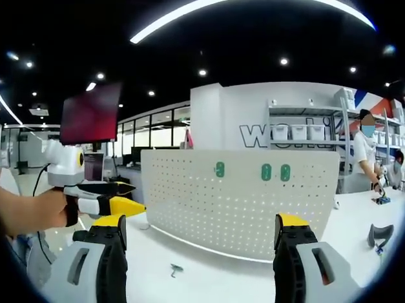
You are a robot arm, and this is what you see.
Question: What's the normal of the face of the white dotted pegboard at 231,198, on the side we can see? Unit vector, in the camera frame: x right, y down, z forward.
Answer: (-0.48, 0.03, -0.88)

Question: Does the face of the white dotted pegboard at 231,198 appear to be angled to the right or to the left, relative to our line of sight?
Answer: Left.

